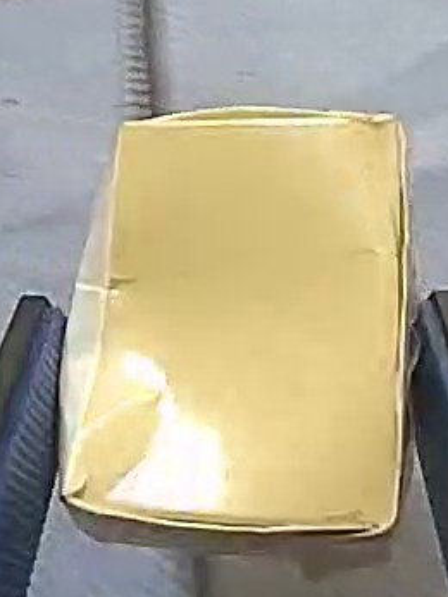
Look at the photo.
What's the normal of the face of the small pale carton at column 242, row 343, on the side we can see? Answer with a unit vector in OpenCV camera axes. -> x=-0.10, y=-0.41, z=-0.91
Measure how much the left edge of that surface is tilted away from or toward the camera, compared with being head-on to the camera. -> Away by 5 degrees
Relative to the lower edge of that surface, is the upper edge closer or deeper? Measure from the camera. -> Deeper
